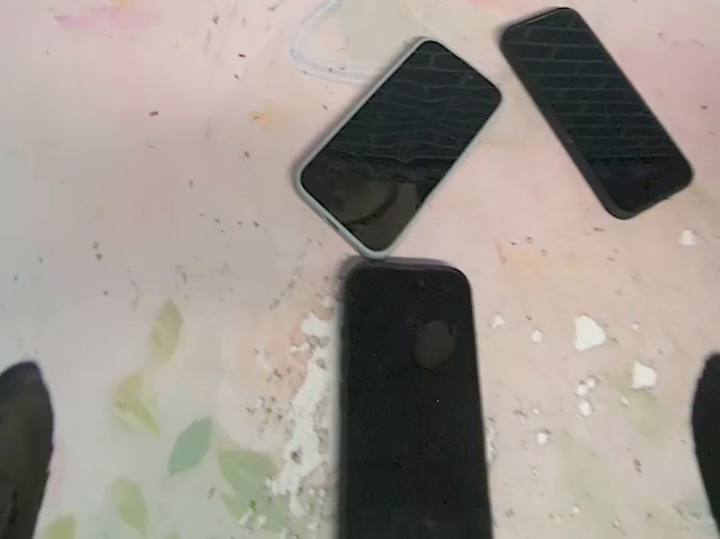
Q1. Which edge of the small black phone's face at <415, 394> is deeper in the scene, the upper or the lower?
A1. The upper edge.

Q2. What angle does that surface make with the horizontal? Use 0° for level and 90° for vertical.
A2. 2°.

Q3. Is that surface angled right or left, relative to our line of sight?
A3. Right.

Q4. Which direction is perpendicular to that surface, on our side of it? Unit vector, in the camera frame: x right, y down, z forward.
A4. [0.15, -0.28, -0.95]

